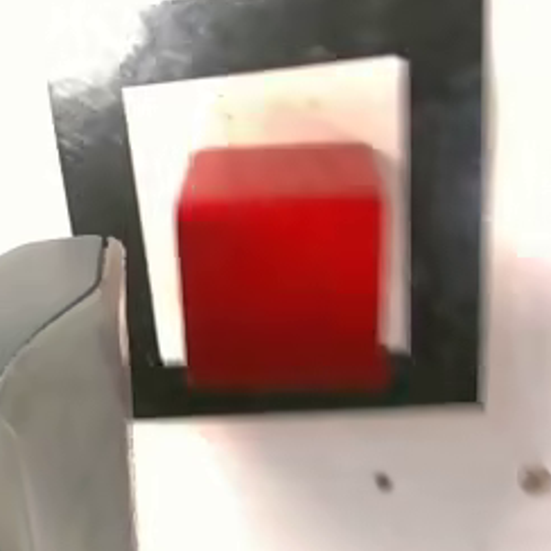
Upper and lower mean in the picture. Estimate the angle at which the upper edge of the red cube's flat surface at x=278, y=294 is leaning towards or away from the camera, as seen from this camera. towards by 23 degrees
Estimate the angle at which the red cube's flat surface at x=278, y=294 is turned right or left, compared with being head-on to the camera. 0 degrees
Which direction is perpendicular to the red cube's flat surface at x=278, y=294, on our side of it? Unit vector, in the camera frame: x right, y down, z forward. [0.00, 0.38, -0.93]
